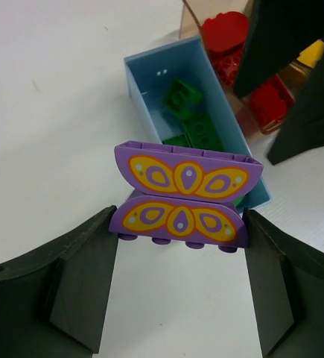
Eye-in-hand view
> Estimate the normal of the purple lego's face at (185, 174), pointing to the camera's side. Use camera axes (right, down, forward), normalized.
x=-0.09, y=0.21, z=-0.97
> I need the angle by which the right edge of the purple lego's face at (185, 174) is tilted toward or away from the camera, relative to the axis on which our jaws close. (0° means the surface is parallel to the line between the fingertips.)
Away by 1°.
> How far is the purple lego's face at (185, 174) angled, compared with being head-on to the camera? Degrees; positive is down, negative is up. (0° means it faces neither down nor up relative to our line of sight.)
11
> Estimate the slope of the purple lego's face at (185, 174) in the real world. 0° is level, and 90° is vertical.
21°.
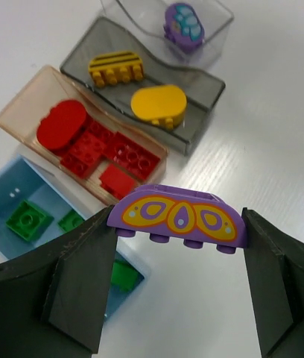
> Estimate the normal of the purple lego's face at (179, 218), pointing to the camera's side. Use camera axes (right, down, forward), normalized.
x=-0.10, y=0.10, z=-0.99
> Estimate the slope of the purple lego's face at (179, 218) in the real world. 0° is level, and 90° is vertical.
18°.
